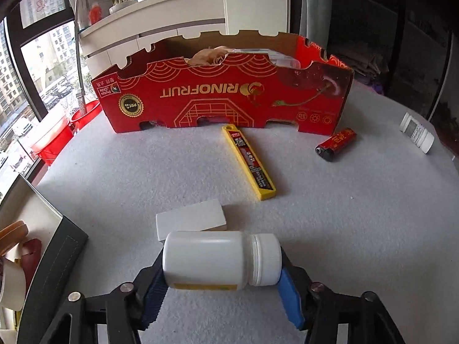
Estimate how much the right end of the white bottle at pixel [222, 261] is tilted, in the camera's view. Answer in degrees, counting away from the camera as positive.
3
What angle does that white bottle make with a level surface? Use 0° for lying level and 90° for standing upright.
7°
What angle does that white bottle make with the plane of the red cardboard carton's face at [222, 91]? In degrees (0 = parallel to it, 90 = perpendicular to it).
8°
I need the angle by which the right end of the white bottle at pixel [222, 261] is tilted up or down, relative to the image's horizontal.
0°
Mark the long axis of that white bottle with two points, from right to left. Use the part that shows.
[281, 259] and [162, 259]
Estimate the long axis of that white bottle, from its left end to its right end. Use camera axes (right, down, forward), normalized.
[1.00, 0.02, 0.08]
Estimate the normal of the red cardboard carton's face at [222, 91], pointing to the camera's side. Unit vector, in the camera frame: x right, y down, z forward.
[-0.10, 0.77, -0.63]
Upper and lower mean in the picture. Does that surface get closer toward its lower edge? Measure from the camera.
nope
